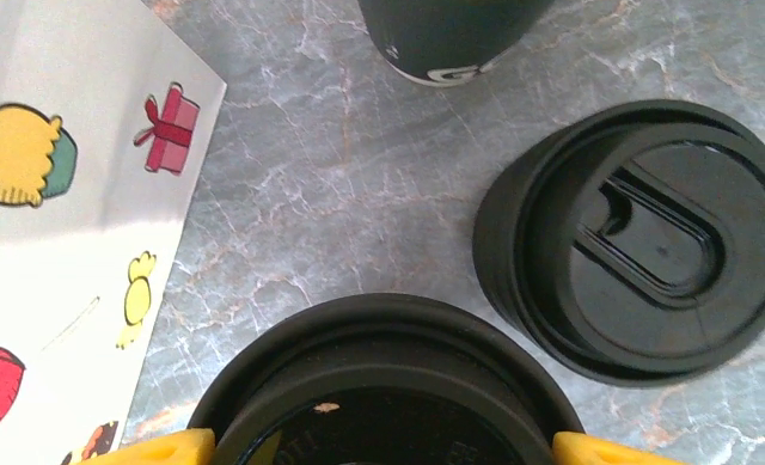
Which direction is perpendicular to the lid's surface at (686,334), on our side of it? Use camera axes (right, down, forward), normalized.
[-0.03, 0.01, -1.00]
